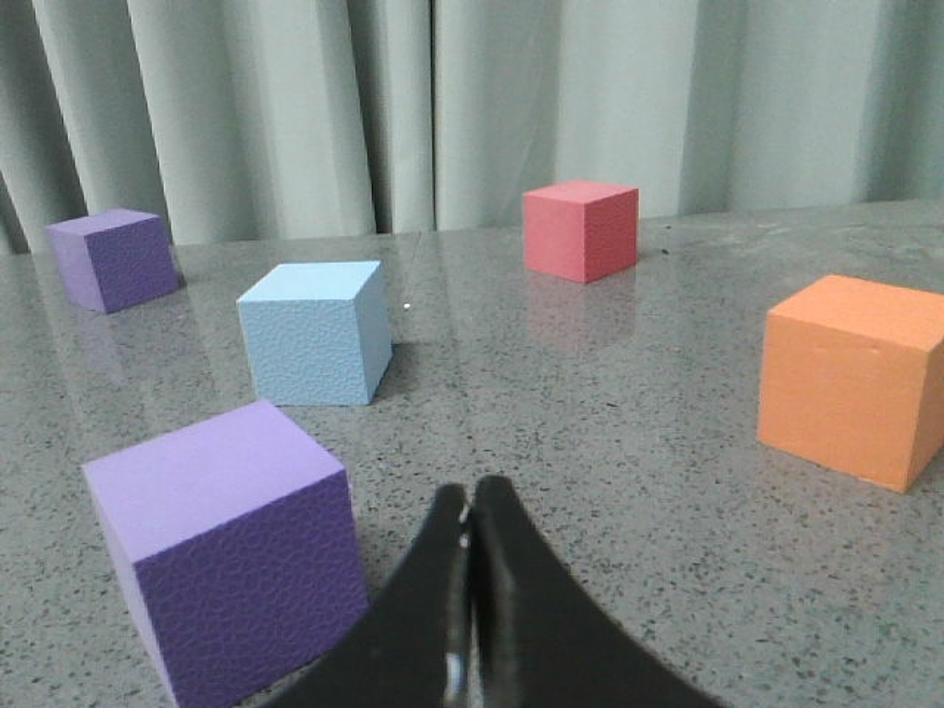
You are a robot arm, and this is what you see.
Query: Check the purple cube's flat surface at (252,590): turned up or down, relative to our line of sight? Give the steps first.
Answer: Normal (right, down, forward): (0.60, 0.28, -0.75)
Result: Down.
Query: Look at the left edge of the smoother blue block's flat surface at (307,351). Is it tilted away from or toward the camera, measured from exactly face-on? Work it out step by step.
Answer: Normal (right, down, forward): (-0.11, 0.44, -0.89)
Result: Away.
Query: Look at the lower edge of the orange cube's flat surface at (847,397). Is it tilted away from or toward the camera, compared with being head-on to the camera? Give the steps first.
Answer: Normal (right, down, forward): (-0.73, 0.35, -0.58)
Result: Away.
